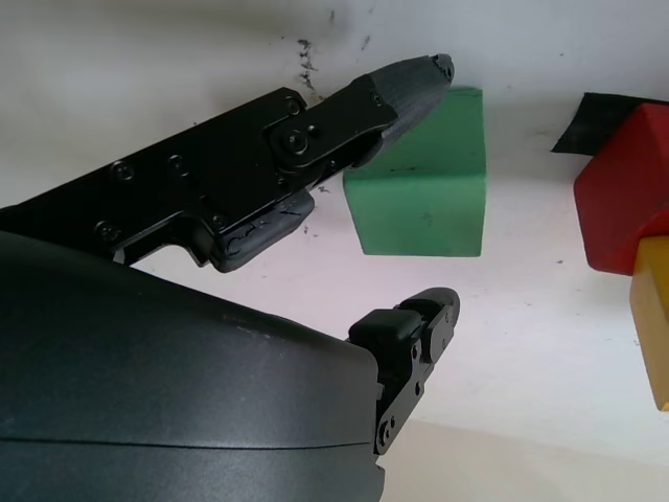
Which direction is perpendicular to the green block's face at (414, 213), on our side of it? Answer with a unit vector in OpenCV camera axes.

(-0.12, 0.81, -0.58)

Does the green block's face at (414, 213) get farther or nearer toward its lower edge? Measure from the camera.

farther

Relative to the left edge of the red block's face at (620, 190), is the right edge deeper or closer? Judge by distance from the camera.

closer

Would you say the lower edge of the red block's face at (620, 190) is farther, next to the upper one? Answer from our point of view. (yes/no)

no

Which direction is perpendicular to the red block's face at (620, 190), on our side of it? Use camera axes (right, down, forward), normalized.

(-0.98, -0.17, 0.05)

